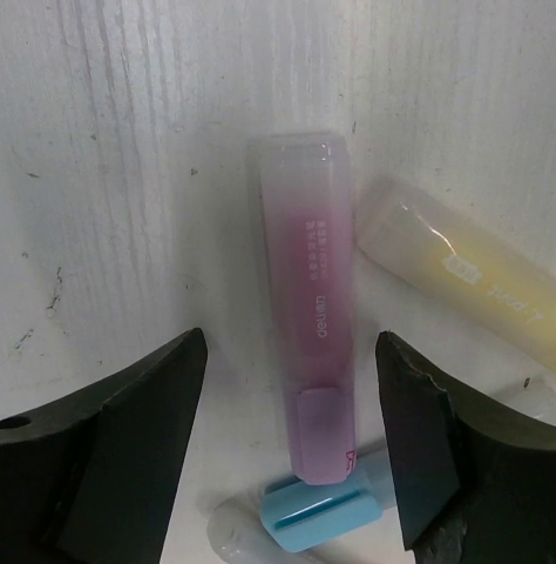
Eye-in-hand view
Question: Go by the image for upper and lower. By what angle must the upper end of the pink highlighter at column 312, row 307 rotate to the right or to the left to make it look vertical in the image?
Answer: turn it to the right by 4 degrees

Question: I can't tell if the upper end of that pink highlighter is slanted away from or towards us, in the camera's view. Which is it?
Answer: towards us

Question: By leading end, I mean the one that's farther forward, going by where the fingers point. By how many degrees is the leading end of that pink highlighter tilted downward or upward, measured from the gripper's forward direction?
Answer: upward by 62 degrees

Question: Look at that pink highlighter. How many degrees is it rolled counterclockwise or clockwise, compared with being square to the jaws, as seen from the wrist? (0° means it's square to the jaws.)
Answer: counterclockwise by 5 degrees

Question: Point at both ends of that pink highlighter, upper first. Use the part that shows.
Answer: column 300, row 135 and column 323, row 484

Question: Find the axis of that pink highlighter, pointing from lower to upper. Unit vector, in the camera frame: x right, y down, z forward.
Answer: x=-0.09, y=-0.93, z=-0.36

